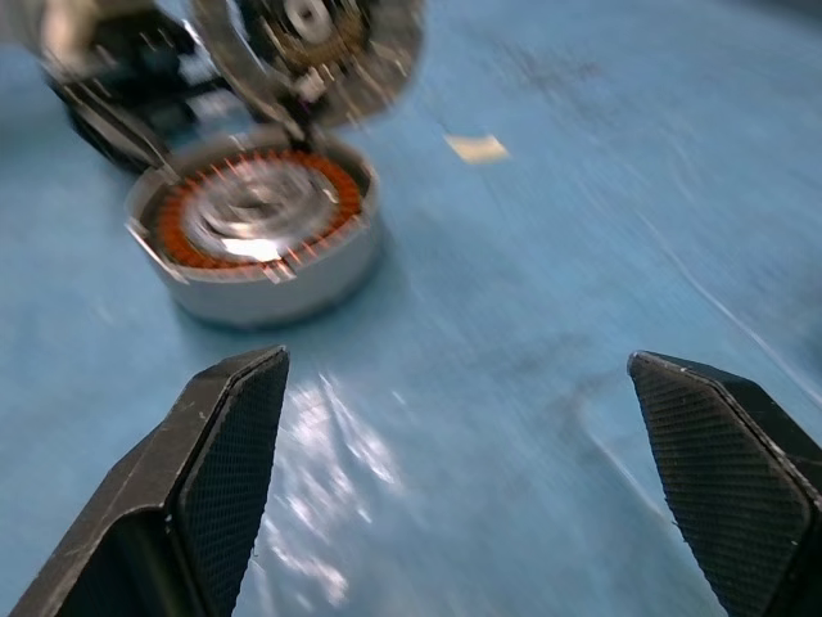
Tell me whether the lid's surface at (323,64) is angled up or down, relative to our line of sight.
Down.

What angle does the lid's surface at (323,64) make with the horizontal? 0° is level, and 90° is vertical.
84 degrees.

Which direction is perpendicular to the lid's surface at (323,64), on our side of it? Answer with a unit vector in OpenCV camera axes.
[0.02, 0.67, -0.74]

